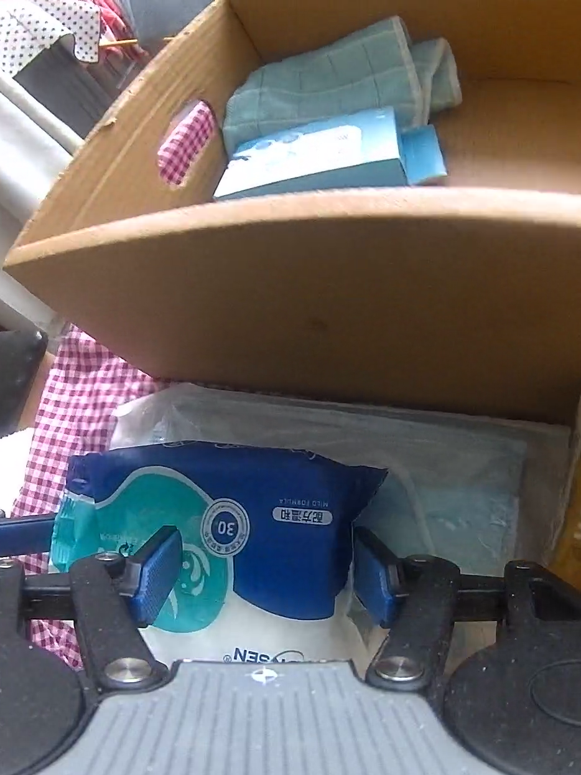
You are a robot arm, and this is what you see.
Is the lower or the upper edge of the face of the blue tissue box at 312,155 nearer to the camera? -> Lower.
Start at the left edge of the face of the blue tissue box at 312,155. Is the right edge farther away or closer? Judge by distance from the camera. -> Closer.
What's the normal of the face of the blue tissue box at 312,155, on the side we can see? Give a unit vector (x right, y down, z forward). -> (-0.36, -0.48, -0.80)
